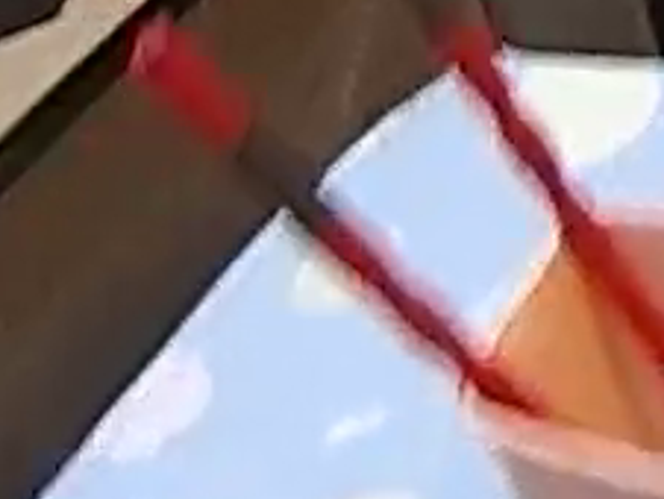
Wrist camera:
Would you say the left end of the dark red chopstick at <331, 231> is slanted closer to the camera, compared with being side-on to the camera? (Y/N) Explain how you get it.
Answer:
Ends: left <134, 26>; right <539, 425>
Axis, right to left (right, down, forward): (-0.67, -0.63, -0.40)
Result: Y
